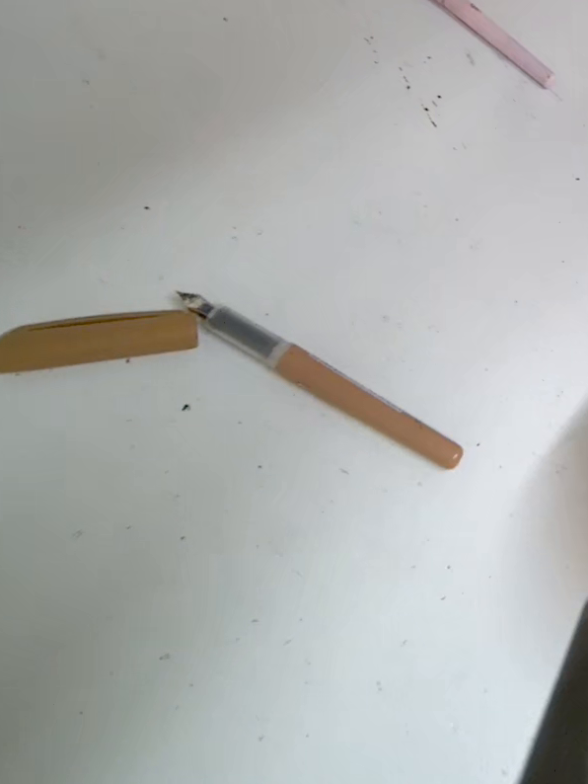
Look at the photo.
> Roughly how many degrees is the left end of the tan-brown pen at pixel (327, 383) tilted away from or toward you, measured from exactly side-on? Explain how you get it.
Ends: left (176, 294); right (458, 461)
Axis, right to left (right, down, forward): x=-0.81, y=-0.53, z=0.23
Result: 12° away from me
